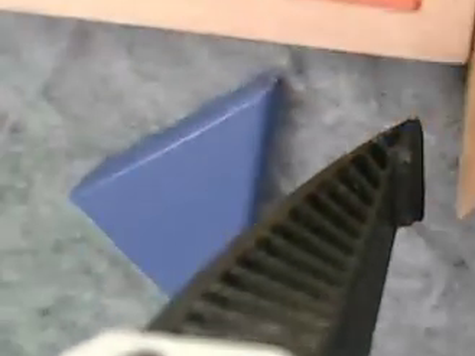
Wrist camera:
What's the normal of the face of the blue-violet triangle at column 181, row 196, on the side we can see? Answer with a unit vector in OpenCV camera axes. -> (-0.27, 0.54, -0.80)
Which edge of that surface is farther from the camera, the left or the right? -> Left
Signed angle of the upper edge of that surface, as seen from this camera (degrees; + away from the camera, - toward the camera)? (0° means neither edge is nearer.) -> -36
